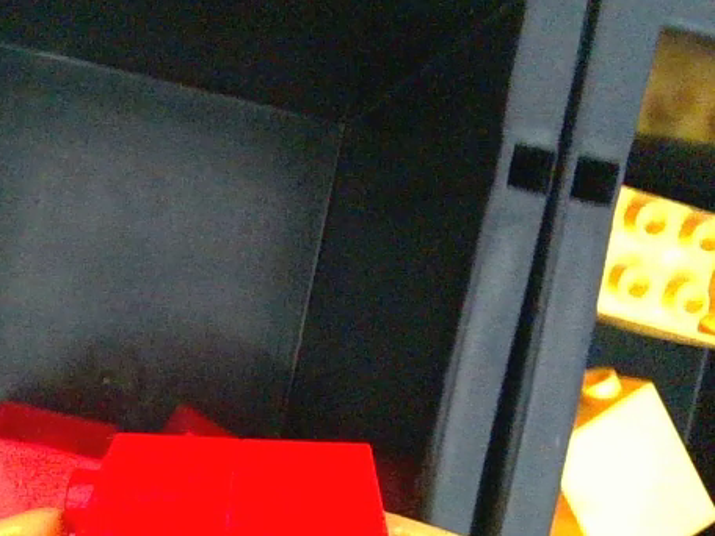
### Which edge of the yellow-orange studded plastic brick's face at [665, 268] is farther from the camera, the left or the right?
right

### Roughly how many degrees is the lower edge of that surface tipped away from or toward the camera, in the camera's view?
away by 1°

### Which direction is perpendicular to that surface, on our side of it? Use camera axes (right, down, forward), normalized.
[0.35, -0.01, -0.94]

